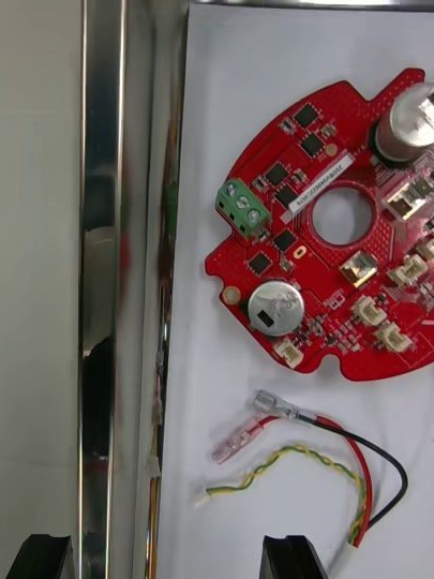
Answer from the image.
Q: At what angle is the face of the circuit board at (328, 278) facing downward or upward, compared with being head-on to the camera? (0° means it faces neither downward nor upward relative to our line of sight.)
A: Up by 2°
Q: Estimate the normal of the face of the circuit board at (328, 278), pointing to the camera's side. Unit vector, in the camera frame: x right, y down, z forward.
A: x=-0.09, y=-0.01, z=-1.00
